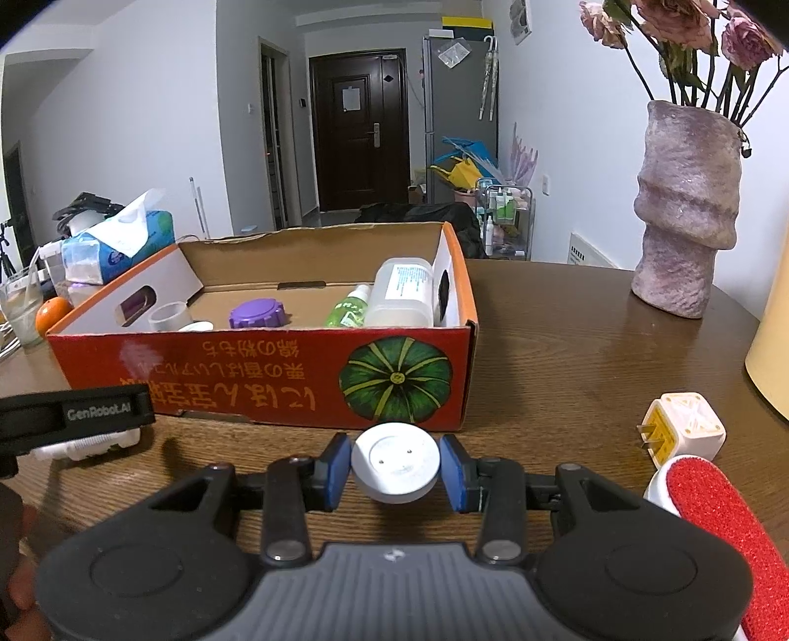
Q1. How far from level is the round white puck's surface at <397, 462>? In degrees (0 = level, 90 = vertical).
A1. 8 degrees.

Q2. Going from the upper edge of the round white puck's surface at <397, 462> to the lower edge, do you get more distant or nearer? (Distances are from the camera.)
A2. Nearer.

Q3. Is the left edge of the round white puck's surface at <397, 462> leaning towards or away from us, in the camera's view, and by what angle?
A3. 1 degree towards.

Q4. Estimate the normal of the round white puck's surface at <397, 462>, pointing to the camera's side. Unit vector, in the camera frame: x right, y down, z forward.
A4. (0.01, -0.81, -0.58)

